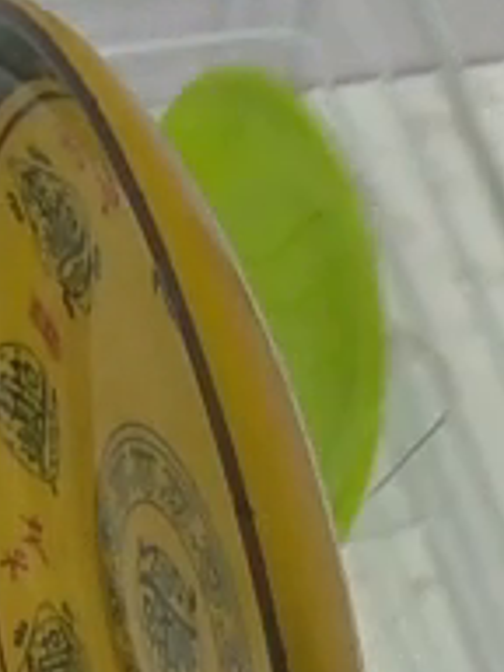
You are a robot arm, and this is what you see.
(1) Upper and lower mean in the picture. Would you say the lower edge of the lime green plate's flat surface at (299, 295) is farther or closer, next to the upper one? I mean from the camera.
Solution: closer
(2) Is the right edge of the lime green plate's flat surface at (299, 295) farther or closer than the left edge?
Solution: closer
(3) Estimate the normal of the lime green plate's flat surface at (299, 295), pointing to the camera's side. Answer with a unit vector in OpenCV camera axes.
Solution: (-0.87, -0.09, -0.49)
